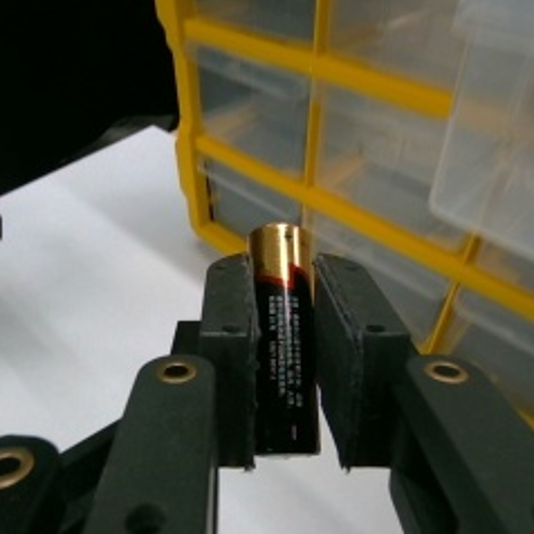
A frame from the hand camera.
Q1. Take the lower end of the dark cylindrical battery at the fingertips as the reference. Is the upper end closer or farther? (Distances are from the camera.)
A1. farther

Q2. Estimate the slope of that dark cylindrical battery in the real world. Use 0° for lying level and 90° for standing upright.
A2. 21°

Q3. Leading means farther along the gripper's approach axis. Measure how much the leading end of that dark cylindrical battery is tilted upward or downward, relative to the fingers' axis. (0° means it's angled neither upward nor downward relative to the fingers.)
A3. up by 45°

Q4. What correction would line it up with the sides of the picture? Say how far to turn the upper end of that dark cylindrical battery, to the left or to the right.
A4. turn it right by 2°

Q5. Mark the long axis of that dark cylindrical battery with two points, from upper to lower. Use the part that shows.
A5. 281,224 and 290,454

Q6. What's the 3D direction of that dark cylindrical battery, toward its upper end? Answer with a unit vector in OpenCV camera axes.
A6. (-0.02, -0.90, 0.44)

